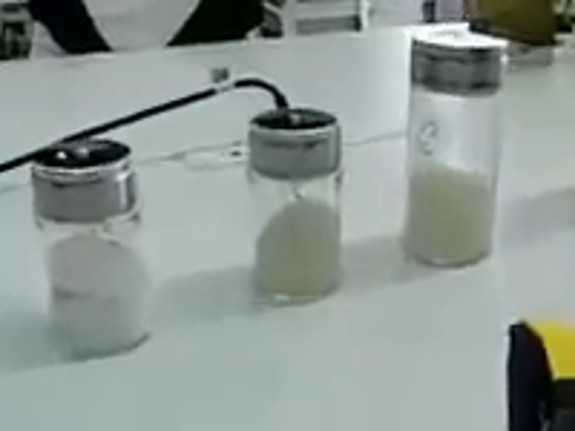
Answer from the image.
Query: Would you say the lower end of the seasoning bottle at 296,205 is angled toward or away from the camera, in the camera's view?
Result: Away from the camera
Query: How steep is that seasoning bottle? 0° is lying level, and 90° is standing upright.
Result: 87°
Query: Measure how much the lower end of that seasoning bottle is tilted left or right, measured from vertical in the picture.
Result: 3° right
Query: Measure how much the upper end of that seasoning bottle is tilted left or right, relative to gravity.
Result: 3° left
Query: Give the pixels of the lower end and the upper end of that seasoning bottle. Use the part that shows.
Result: 300,300 and 291,109
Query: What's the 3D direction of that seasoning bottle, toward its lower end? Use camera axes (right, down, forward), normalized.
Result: (0.05, 0.91, 0.42)
